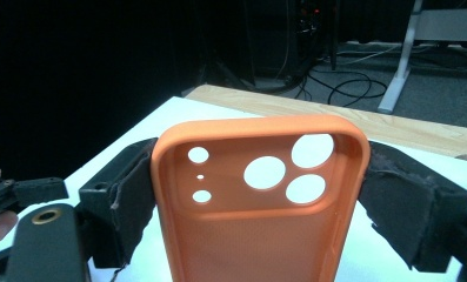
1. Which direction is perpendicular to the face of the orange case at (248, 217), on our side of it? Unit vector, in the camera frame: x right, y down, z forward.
[0.04, 0.36, -0.93]
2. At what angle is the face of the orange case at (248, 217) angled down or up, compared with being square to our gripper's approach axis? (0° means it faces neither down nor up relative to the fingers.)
3° down
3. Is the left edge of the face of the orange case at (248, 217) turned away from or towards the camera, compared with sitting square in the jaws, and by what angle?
1° towards
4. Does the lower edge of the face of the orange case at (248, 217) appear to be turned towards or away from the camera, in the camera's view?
away
